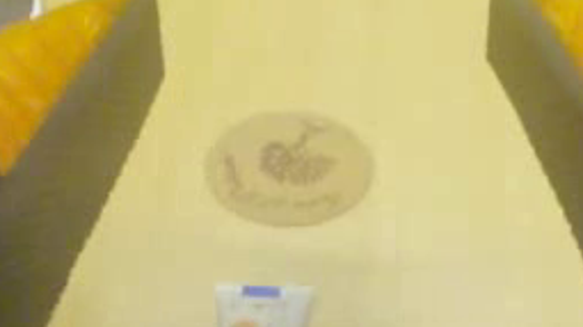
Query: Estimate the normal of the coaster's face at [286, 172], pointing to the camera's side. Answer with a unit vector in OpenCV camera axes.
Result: x=-0.08, y=-0.35, z=-0.93
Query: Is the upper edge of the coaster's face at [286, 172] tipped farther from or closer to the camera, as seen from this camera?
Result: Farther.
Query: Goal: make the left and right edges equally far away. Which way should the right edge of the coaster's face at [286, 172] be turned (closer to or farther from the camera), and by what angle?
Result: Turn it 5 deg farther from the camera.
